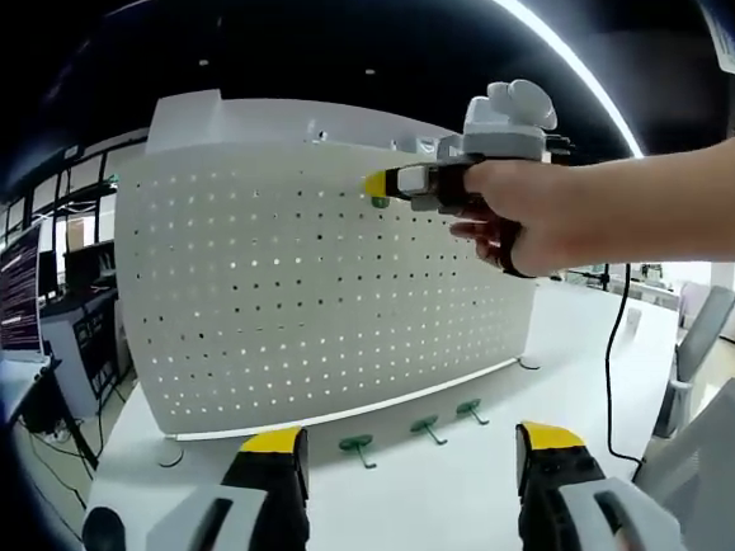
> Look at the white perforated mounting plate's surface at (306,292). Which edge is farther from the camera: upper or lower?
Lower.
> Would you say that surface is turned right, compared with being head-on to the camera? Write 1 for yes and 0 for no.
1
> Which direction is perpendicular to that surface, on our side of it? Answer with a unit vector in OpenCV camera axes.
(0.38, 0.15, -0.91)
